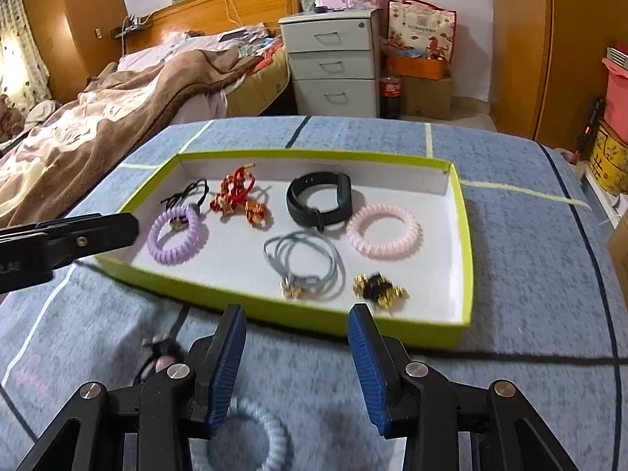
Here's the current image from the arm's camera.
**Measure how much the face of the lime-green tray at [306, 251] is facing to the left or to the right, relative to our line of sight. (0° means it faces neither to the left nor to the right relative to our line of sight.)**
10 degrees left

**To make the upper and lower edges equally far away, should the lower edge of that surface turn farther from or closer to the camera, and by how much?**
turn it 42 degrees farther from the camera

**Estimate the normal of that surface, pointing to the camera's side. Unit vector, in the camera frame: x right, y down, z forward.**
[-0.11, -0.70, -0.71]

